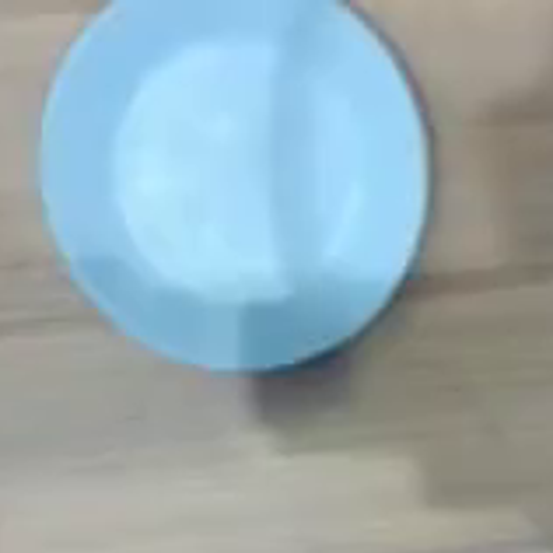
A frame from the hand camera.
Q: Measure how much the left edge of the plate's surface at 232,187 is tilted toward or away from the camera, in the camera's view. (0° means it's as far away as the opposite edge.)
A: 8 deg away
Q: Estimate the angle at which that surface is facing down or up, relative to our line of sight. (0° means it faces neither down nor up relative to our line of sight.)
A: 4 deg down
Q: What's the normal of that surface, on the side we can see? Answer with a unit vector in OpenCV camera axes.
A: [-0.11, 0.13, -0.99]
